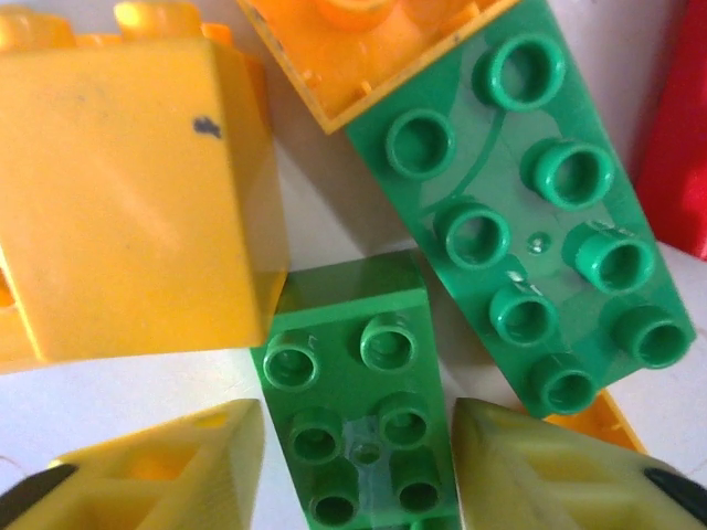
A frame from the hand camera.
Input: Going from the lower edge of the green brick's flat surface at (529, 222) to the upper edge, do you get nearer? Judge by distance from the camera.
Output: Yes
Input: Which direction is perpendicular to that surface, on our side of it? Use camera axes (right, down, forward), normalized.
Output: [-0.01, 0.37, -0.93]
